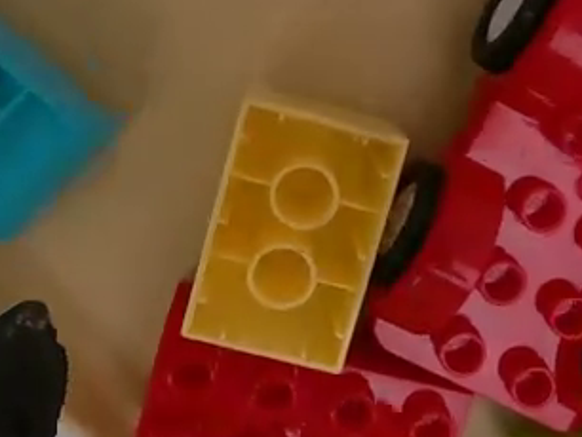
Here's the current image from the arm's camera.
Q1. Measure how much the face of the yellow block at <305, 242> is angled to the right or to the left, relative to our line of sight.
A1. 2° left

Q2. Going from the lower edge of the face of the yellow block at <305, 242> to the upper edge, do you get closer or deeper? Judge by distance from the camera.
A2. closer

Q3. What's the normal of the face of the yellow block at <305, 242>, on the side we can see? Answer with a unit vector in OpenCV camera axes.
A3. [-0.04, 0.26, -0.96]

